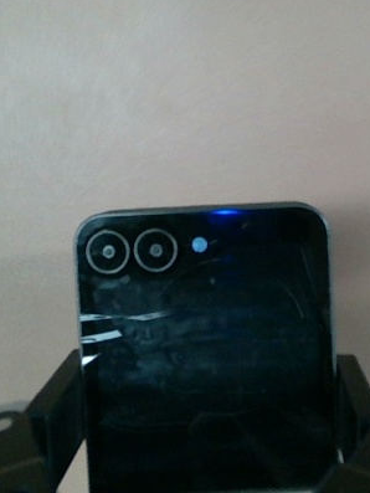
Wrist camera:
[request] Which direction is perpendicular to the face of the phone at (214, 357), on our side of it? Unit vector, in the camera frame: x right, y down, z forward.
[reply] x=-0.11, y=0.07, z=-0.99
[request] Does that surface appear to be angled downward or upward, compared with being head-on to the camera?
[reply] down
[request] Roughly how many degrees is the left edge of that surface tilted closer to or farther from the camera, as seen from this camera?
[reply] 3° farther
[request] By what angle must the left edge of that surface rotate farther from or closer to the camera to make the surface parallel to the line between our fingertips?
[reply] turn it 1° farther from the camera
